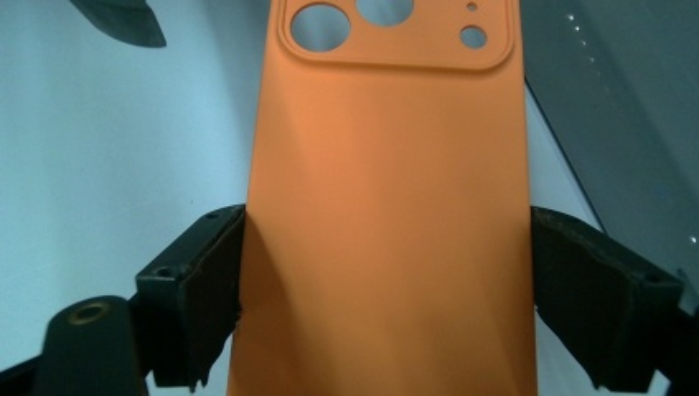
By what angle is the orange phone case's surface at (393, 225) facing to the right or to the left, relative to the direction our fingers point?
to the left by 2°
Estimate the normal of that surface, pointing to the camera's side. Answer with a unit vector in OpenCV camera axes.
(-0.02, -0.17, -0.98)
